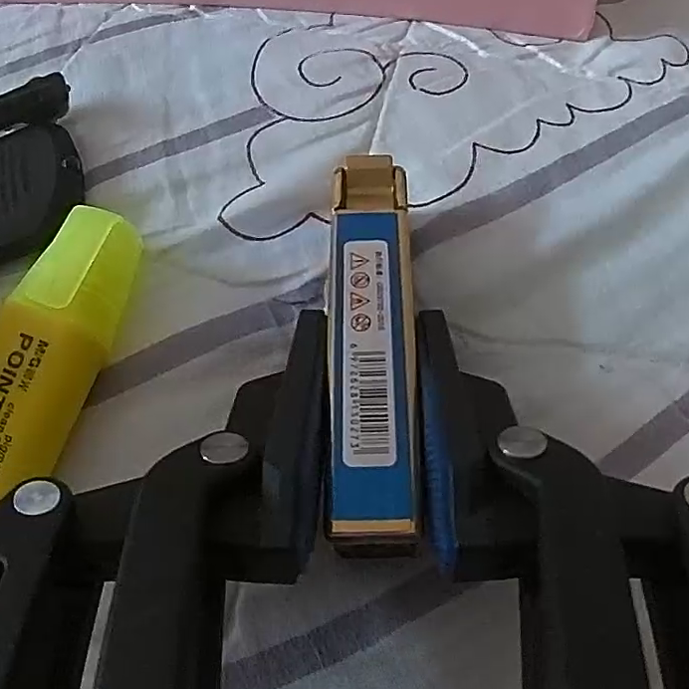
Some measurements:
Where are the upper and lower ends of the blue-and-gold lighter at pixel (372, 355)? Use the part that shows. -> (368, 155) and (375, 553)
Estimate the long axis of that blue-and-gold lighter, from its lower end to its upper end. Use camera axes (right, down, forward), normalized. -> [0.01, -0.86, 0.51]
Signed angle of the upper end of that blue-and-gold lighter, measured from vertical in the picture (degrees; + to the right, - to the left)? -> -1
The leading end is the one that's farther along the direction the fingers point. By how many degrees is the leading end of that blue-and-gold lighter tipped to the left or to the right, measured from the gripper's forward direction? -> 1° to the left
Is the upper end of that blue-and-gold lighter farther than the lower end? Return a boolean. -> true
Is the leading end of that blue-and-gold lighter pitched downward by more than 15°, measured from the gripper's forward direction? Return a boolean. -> false
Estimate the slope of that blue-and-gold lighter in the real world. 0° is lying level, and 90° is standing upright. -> 3°
